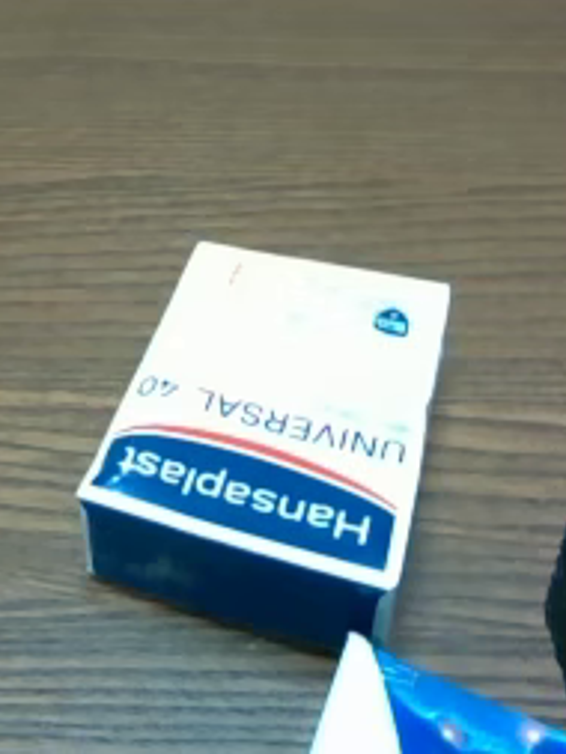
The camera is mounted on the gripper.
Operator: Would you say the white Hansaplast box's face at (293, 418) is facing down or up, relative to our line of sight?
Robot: Up.
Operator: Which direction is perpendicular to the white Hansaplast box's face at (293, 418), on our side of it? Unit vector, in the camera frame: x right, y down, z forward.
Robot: (0.06, -0.66, -0.75)
